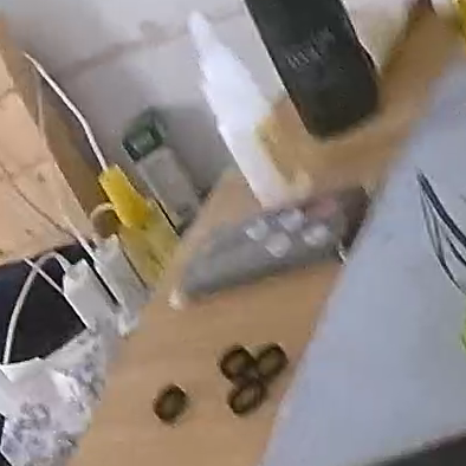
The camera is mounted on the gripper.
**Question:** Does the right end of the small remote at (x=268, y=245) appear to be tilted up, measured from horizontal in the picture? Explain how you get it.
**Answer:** Ends: right (x=371, y=207); left (x=166, y=286)
Result: Yes

